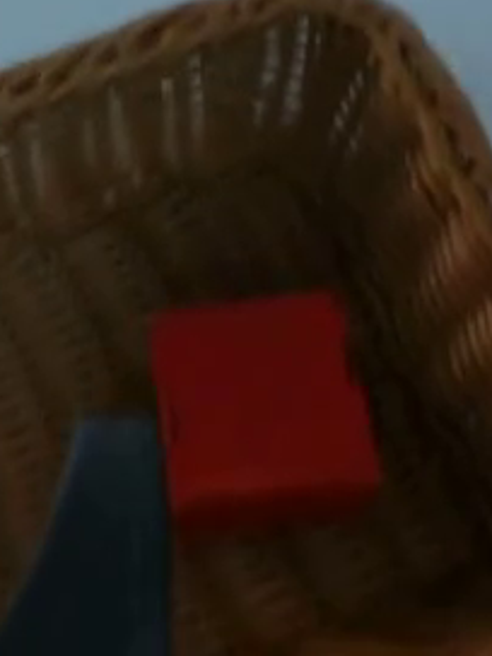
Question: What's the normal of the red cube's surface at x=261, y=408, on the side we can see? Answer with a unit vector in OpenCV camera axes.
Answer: [0.05, -0.31, -0.95]

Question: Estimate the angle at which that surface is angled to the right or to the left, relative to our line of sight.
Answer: 3° to the right

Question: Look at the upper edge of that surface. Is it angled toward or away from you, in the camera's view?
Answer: away from me

